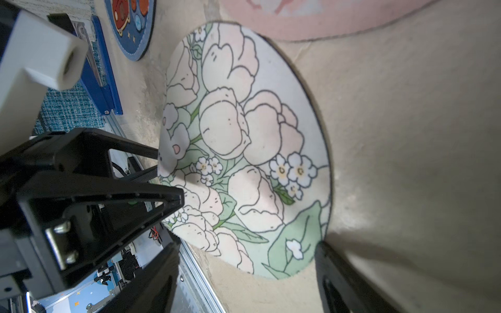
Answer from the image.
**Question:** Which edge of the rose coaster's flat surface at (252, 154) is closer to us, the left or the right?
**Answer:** Right.

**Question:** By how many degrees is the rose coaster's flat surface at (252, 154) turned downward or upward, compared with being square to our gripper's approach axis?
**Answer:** 8° up.

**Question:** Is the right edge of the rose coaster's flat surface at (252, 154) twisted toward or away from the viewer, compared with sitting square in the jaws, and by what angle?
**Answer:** 40° toward.

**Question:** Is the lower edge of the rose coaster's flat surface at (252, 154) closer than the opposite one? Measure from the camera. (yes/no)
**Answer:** No.

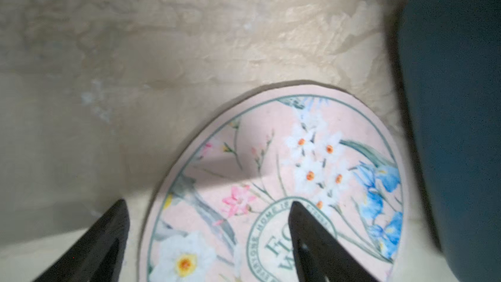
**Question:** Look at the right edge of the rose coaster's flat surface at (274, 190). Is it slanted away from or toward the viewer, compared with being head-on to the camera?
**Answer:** Away.

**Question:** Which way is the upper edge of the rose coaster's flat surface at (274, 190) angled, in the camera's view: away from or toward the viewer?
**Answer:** Toward.

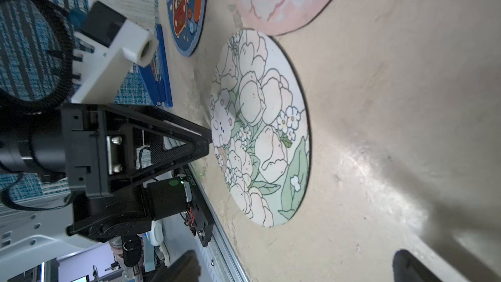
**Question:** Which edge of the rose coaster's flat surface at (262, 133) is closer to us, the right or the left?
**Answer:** Right.

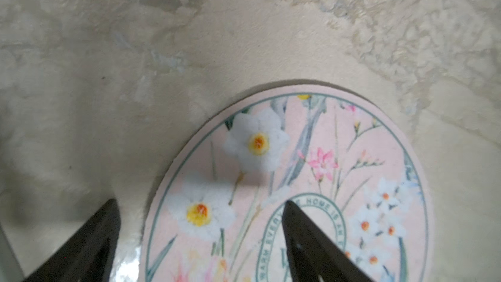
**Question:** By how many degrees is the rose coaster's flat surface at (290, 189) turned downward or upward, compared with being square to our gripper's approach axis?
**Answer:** 26° up.

